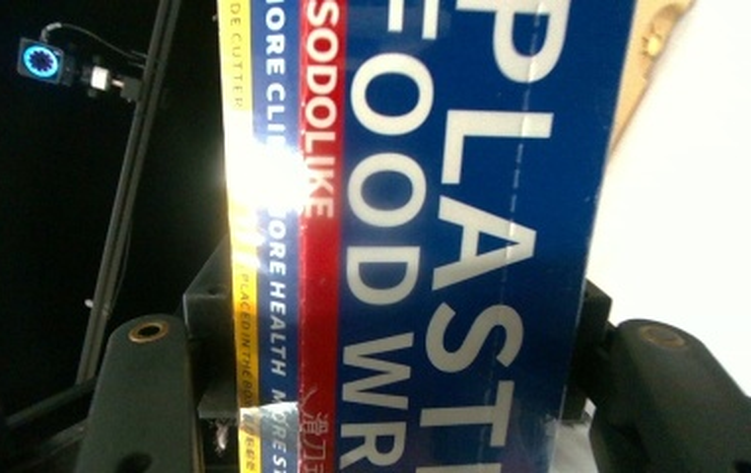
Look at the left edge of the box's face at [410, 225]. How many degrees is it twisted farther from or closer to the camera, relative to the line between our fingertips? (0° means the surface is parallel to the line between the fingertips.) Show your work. Normal (right, down, forward): x=0.12, y=0.26, z=-0.96
Line between the fingertips: x=0.99, y=0.01, z=0.11
Result: Closer to the camera by 1°
